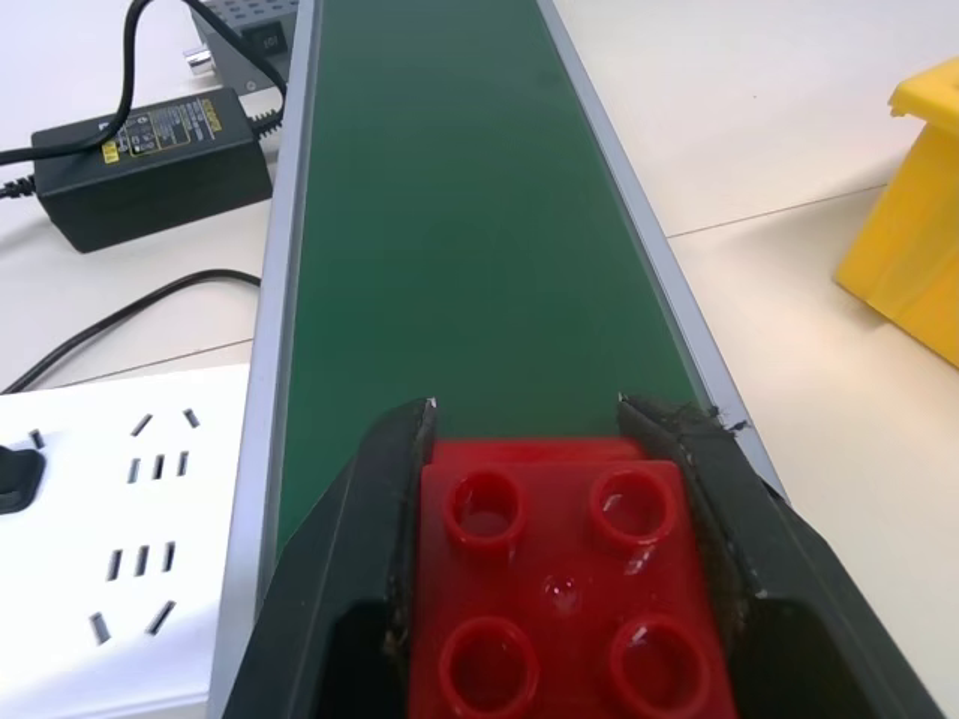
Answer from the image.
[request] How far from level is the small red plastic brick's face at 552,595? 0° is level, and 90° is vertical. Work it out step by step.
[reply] Normal (right, down, forward): [0.00, -0.50, -0.87]
Up: [-0.02, -0.56, -0.83]
Result: 4 degrees
